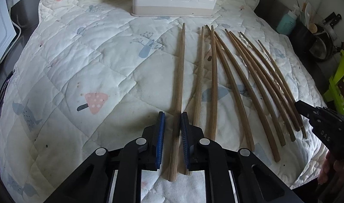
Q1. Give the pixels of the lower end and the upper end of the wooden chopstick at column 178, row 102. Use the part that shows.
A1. column 171, row 181 and column 183, row 23

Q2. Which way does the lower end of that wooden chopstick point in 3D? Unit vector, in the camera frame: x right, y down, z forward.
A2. x=-0.09, y=0.88, z=-0.48

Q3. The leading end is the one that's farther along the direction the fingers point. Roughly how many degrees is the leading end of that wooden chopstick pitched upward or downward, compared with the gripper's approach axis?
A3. 38 degrees up

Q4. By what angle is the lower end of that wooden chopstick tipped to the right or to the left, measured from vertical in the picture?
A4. 4 degrees left

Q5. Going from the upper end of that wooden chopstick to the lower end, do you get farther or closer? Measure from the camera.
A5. Closer

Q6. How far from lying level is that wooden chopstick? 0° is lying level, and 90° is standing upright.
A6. 0 degrees

